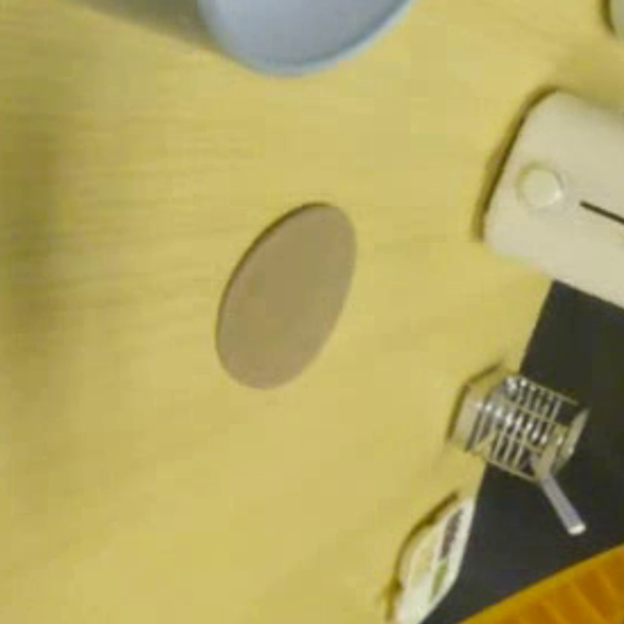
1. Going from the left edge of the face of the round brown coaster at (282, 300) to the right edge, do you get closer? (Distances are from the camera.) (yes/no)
No.
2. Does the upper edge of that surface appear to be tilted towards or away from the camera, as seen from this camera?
Towards.
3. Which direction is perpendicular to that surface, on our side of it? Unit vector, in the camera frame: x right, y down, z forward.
[0.76, 0.43, -0.50]
